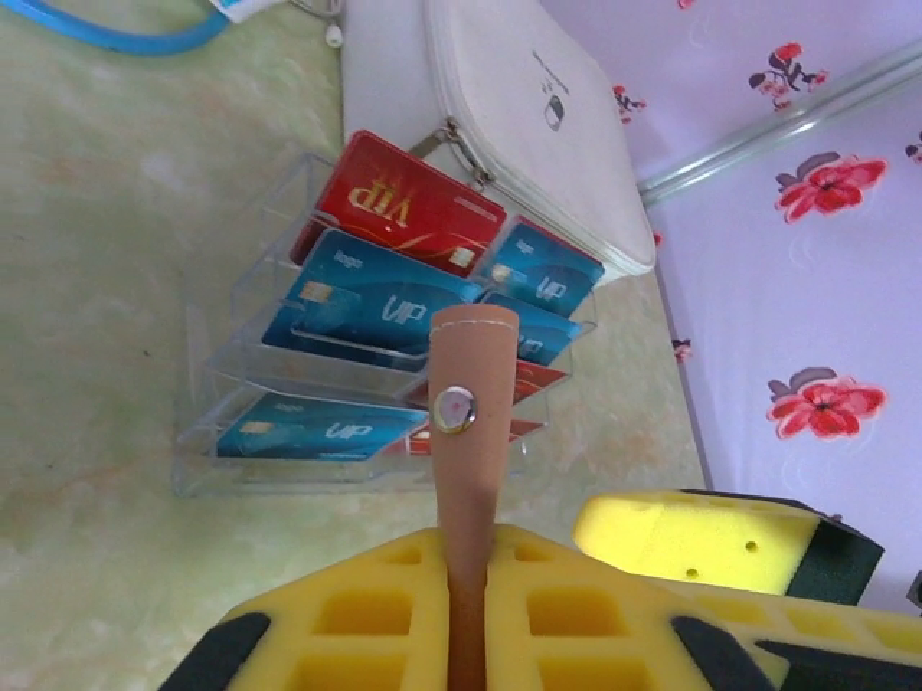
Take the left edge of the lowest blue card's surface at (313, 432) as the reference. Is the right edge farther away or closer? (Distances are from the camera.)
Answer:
Farther away.
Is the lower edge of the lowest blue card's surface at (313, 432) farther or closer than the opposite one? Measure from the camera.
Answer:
Farther.
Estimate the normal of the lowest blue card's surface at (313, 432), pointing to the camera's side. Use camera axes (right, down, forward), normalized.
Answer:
(0.31, 0.82, -0.47)
